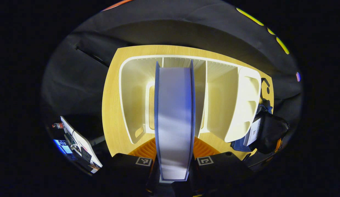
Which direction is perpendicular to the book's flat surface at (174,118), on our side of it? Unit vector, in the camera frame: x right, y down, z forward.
[-0.06, -0.13, -0.99]
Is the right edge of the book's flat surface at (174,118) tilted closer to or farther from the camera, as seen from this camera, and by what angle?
0°.
